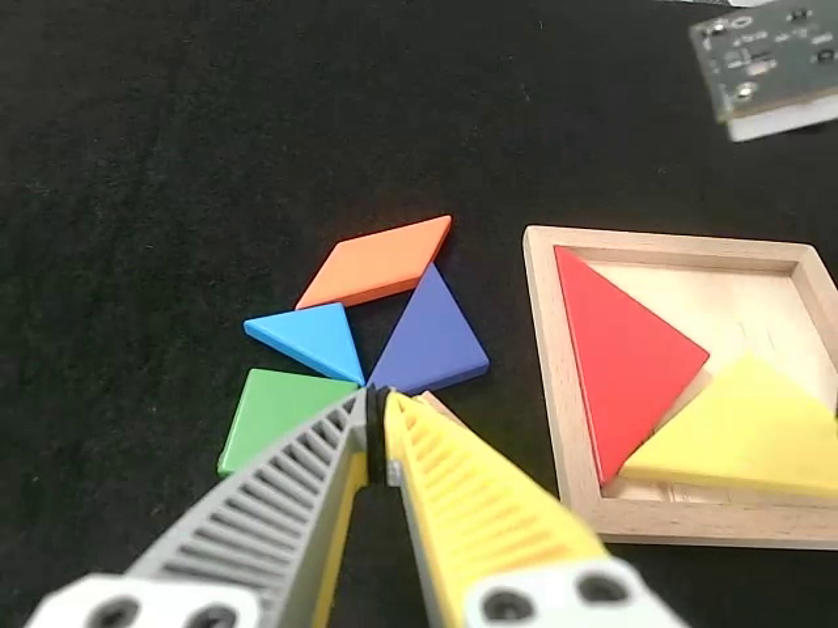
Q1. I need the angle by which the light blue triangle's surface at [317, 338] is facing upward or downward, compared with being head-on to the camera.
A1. Upward by 31°.

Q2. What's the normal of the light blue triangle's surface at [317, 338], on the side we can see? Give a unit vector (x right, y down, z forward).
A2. [0.08, -0.55, -0.83]

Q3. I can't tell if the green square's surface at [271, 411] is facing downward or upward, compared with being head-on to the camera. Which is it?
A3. Upward.

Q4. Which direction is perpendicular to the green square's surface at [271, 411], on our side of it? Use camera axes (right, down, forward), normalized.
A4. [0.09, -0.58, -0.81]

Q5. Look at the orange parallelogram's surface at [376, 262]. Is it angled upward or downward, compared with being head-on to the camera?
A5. Upward.

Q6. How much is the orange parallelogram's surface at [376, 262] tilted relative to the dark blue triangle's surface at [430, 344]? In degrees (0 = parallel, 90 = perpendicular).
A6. 5°.

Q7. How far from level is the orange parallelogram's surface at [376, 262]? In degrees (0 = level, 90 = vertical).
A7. 5°.

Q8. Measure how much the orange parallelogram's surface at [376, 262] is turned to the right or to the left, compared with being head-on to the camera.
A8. 0°.

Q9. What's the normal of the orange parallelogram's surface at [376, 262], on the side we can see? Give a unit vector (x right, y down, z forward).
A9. [0.06, -0.61, -0.79]

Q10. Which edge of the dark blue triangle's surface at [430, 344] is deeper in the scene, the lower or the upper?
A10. The upper edge.

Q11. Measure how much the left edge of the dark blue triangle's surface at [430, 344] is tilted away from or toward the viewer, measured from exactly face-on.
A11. Toward the viewer by 8°.

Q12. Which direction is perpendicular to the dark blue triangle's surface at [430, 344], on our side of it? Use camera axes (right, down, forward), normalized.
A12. [0.10, -0.55, -0.83]

